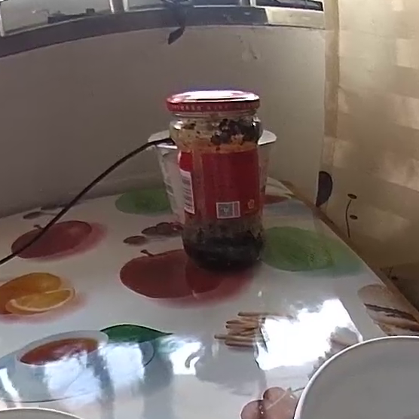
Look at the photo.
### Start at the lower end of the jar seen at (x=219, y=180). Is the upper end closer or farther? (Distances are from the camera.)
closer

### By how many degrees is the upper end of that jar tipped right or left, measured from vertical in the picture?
2° left

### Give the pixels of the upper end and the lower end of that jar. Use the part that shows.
(x=214, y=90) and (x=221, y=270)

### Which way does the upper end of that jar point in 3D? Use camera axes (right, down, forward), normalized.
x=-0.02, y=-0.94, z=-0.34

